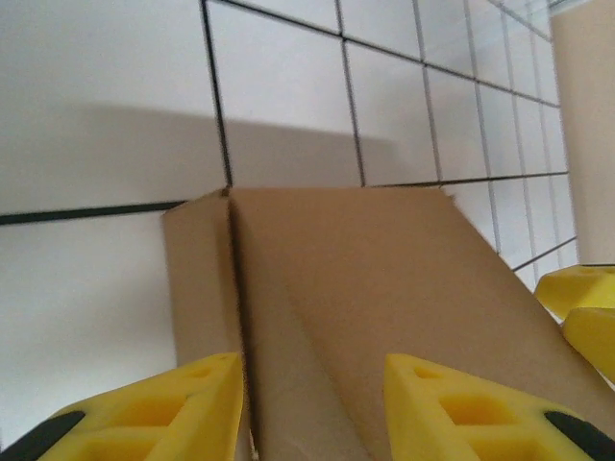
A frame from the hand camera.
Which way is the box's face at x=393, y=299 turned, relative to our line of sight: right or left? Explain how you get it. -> Normal (right, down, forward): x=0.47, y=-0.63, z=-0.62
Result: Right.
